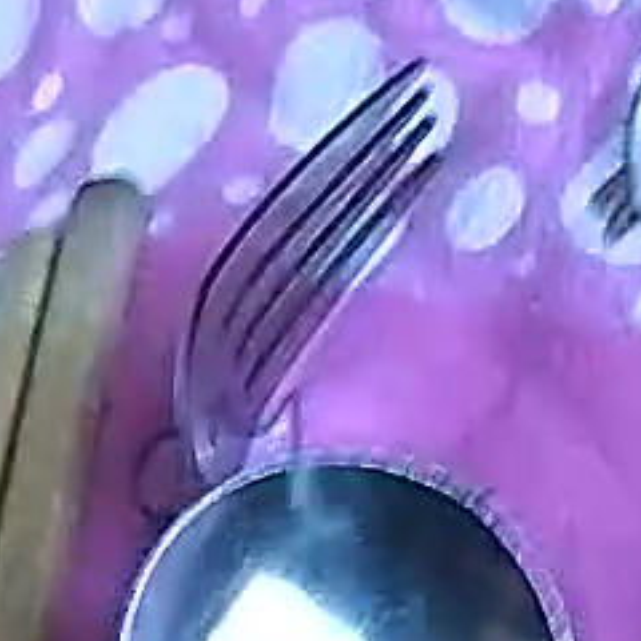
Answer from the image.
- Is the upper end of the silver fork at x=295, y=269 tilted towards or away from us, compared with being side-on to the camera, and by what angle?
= 34 degrees away from us
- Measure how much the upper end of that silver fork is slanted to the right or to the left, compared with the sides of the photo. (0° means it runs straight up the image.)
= 33 degrees to the right
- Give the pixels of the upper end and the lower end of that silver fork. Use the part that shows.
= x=428, y=68 and x=167, y=474
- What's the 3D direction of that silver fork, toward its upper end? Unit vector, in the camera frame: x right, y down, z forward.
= x=0.44, y=-0.73, z=0.53
